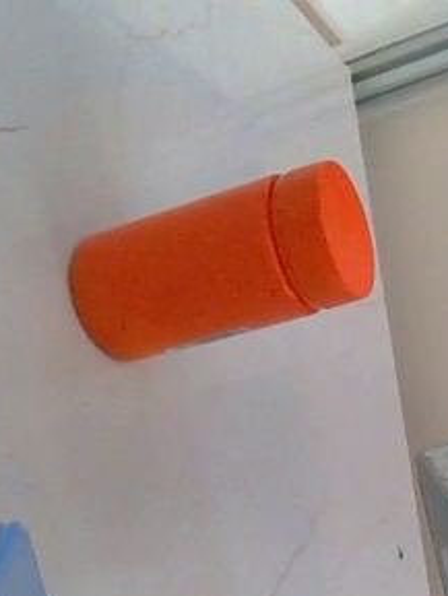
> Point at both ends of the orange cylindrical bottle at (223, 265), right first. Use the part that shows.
(368, 222) and (76, 310)
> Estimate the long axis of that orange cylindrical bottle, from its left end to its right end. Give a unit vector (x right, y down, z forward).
x=0.85, y=-0.25, z=-0.47
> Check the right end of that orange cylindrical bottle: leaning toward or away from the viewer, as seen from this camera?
toward
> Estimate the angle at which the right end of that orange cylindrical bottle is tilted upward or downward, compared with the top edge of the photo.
17° up
